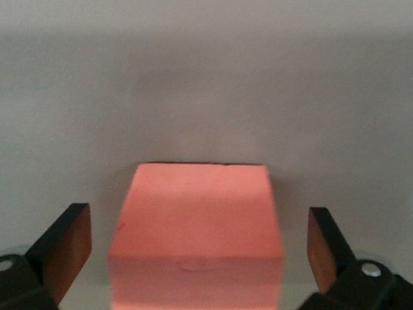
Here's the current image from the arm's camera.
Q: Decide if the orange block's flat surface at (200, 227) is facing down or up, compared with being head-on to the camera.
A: Up.
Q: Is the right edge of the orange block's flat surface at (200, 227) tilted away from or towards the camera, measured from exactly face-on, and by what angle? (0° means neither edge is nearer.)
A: Away by 1°.
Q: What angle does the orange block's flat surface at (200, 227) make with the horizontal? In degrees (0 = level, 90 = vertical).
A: 89°.
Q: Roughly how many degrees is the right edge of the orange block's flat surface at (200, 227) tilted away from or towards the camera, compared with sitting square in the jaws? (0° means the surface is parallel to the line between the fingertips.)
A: Away by 4°.
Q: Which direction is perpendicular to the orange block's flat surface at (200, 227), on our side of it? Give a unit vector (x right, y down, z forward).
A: x=0.02, y=-0.86, z=-0.52
